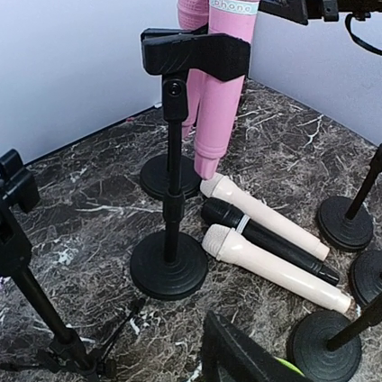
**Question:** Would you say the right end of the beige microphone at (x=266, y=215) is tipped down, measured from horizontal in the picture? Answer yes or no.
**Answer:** Yes.

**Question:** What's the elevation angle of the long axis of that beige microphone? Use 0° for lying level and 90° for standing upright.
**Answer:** 5°.

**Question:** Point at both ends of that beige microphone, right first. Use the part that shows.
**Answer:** (x=327, y=255) and (x=204, y=177)

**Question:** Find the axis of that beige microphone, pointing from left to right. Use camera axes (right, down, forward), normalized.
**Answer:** [0.81, 0.50, -0.29]

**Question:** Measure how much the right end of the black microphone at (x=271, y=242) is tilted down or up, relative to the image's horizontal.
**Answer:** 30° down.

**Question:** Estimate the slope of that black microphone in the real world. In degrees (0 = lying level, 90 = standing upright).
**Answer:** 5°.

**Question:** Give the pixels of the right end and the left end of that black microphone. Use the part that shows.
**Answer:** (x=338, y=282) and (x=204, y=203)

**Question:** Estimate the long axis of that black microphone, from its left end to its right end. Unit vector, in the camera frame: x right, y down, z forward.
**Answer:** [0.85, 0.46, -0.26]

